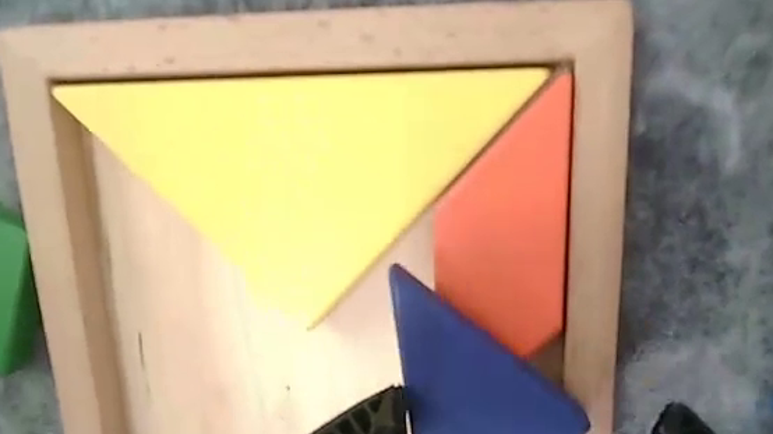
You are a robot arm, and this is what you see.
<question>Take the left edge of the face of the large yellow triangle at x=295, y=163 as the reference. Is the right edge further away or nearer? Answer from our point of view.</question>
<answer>Nearer.</answer>
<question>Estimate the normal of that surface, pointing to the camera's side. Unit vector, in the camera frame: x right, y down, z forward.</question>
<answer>x=-0.23, y=0.09, z=-0.97</answer>
